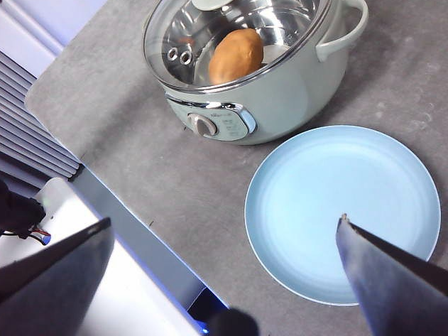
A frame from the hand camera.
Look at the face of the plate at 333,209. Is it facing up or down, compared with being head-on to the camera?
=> up
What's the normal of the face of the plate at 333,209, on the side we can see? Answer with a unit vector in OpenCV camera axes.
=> x=-0.39, y=-0.41, z=-0.83
